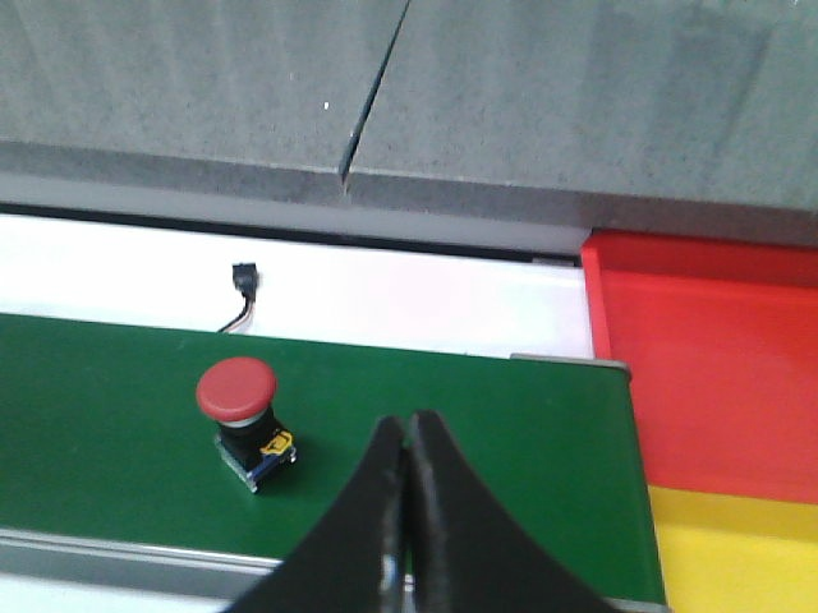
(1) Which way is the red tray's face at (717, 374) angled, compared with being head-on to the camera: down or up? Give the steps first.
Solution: Normal (right, down, forward): [0.02, -0.69, -0.72]
Result: Up.
